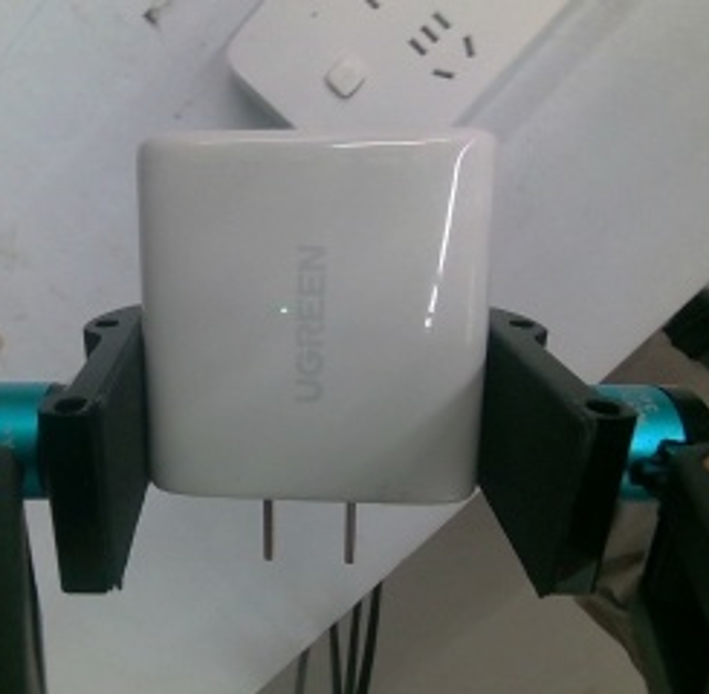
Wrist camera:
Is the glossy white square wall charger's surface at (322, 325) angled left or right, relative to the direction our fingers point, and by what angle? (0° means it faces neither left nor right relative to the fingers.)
1° left
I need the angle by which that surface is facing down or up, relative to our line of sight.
10° down
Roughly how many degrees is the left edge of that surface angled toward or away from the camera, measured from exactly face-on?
6° toward
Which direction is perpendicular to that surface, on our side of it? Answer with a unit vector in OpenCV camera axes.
[0.15, 0.20, -0.97]
